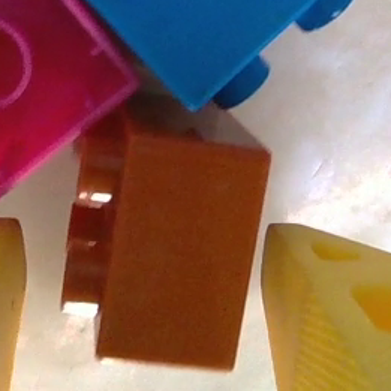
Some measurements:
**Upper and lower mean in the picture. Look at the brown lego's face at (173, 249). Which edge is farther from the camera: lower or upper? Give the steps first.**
Normal (right, down, forward): [0.15, 0.34, -0.93]
Result: Lower.

